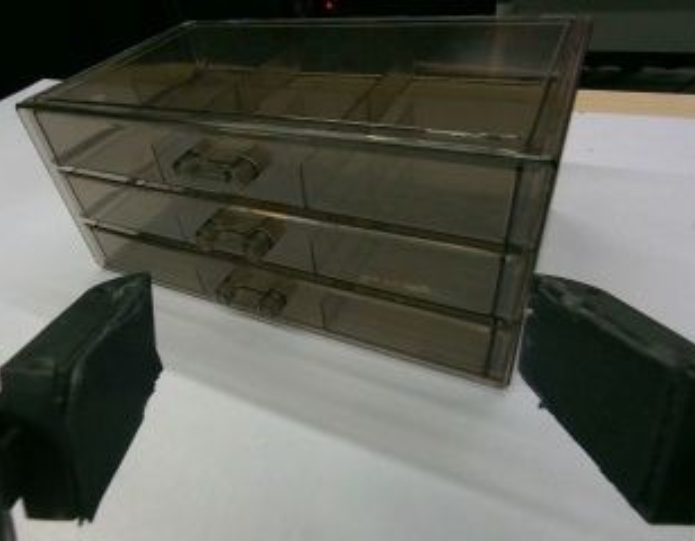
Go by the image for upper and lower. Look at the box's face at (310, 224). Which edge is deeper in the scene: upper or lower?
The lower edge
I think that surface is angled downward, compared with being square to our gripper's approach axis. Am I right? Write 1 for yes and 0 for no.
1
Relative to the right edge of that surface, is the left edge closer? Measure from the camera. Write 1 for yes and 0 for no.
0
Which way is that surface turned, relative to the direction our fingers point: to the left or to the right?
To the left
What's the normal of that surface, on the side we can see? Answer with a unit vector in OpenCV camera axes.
x=-0.40, y=0.61, z=-0.69
